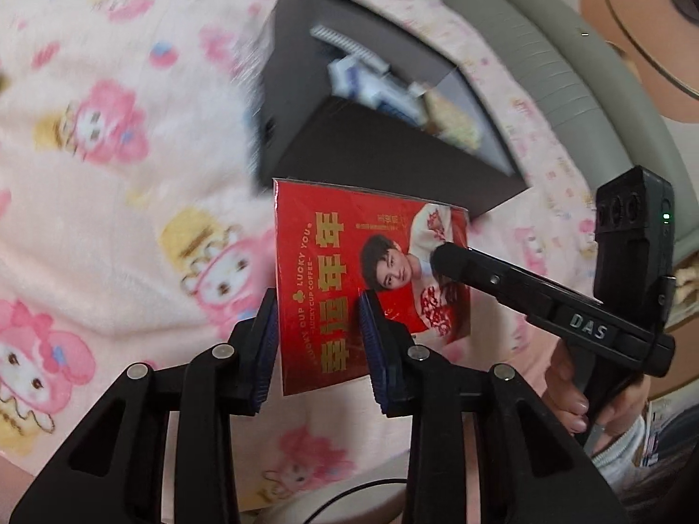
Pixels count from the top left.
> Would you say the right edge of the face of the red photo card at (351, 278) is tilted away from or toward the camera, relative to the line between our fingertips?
Away
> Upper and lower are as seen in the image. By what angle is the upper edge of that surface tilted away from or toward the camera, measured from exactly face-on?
4° away
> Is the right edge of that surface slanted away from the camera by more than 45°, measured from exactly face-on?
No
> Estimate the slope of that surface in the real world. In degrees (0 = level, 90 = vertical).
10°
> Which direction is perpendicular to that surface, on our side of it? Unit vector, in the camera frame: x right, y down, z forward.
x=0.55, y=-0.11, z=-0.83
